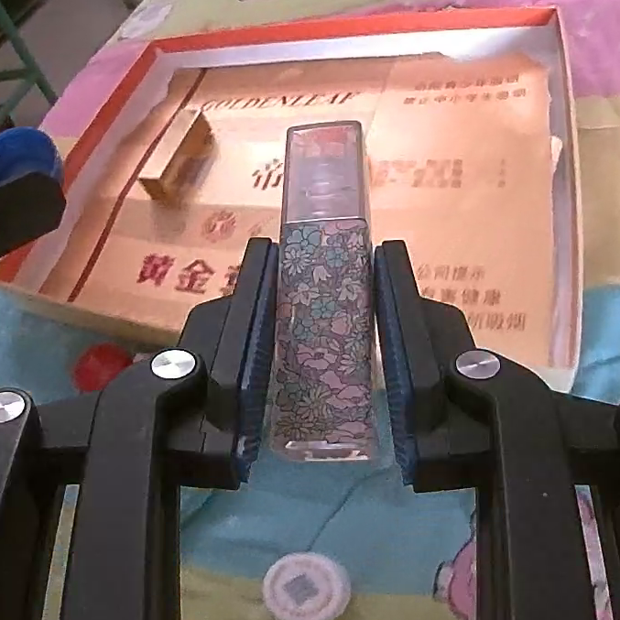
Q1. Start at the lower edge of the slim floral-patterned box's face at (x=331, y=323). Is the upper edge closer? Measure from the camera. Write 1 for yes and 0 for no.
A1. 0

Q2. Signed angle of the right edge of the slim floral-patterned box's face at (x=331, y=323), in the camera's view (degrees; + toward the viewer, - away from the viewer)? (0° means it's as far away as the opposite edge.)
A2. 5

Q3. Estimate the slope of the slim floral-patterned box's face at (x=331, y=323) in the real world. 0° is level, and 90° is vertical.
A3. 16°

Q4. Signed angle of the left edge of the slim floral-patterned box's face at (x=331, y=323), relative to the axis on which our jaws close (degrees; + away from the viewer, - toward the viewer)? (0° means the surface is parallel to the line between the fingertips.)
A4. 5

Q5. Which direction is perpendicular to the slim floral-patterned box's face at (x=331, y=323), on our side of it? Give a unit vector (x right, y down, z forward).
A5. x=-0.13, y=-0.27, z=-0.95

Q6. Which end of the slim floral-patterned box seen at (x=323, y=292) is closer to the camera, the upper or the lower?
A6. Lower

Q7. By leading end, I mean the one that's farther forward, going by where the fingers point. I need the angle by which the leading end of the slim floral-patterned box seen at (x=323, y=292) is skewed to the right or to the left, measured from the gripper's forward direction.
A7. Left by 1°

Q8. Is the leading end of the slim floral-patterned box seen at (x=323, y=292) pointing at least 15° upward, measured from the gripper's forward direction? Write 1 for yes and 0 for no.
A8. 1

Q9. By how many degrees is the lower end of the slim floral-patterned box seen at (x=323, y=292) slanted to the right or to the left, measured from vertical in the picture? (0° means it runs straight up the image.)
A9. Right by 1°

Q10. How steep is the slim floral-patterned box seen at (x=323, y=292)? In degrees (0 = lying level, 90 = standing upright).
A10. 12°

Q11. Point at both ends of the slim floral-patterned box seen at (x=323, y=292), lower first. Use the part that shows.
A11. (x=326, y=462) and (x=321, y=121)

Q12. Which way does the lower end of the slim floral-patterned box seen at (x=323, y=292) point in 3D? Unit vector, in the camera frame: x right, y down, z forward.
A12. x=0.00, y=0.95, z=-0.31

